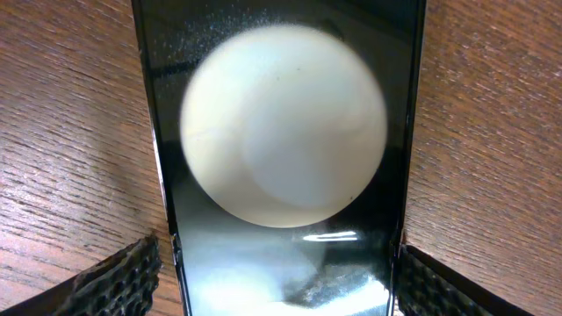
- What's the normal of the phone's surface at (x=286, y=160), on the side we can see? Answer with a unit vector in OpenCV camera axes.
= [0.01, 0.29, -0.96]
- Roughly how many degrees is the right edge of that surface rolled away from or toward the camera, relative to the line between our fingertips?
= away by 1 degree
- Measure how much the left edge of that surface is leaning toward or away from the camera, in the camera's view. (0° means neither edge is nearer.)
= toward by 2 degrees
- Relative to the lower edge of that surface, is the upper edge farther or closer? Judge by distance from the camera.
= closer
